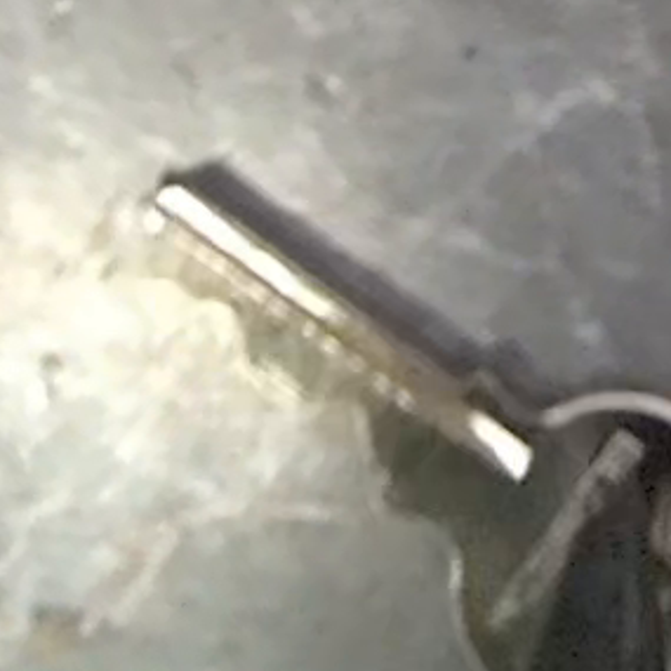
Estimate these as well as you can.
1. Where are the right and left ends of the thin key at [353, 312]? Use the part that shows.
[541, 453] and [167, 172]
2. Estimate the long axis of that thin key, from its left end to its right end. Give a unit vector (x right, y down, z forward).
x=0.82, y=0.56, z=0.08
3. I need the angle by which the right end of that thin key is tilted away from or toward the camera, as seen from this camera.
Away by 5 deg
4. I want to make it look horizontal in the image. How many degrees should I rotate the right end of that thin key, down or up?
Turn it up by 37 deg
